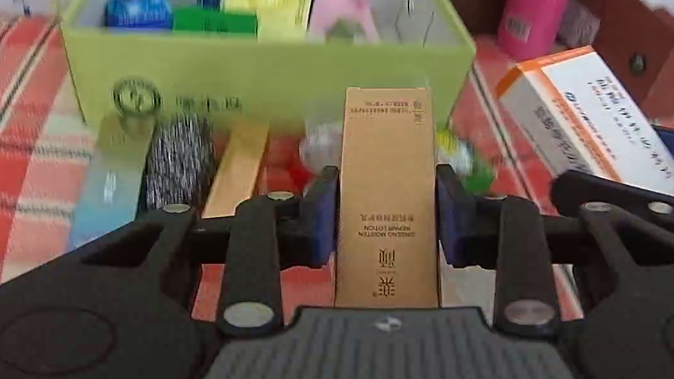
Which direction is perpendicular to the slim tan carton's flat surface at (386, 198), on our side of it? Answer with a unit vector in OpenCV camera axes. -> [-0.09, -0.43, -0.90]
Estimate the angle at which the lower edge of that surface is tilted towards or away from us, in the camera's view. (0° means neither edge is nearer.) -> 25° towards us
